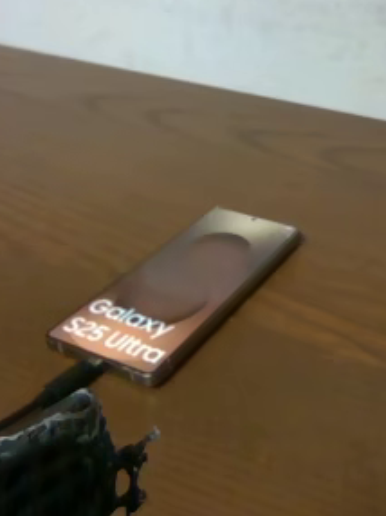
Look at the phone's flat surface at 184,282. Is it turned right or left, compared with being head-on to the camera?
left
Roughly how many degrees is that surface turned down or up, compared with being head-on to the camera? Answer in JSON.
{"direction": "up", "degrees": 54}
